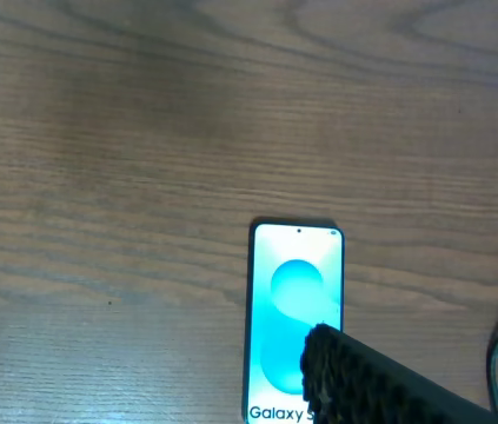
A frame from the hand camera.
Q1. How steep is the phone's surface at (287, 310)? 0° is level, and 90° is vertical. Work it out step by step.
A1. Normal (right, down, forward): (0.36, -0.09, -0.93)
Up: (0.39, -0.09, -0.92)
Result: 2°

